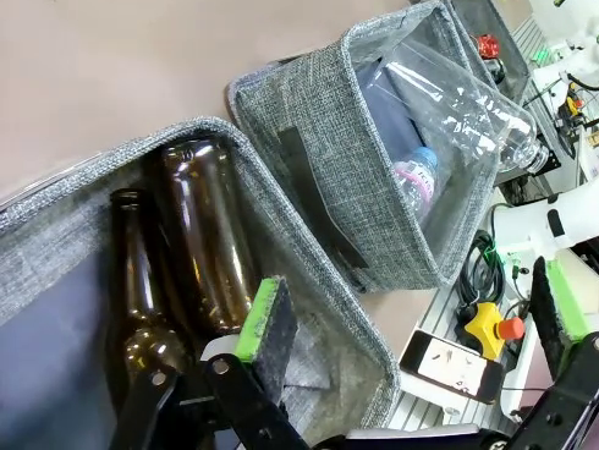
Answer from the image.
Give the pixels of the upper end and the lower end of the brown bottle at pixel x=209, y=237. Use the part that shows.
x=197, y=139 and x=227, y=335
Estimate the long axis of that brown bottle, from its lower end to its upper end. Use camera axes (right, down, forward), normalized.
x=-0.16, y=-0.99, z=0.05
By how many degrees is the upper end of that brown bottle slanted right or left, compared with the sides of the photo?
Left by 9°
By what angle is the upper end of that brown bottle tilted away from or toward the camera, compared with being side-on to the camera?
Away from the camera by 3°
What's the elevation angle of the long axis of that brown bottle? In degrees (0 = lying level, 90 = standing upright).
6°
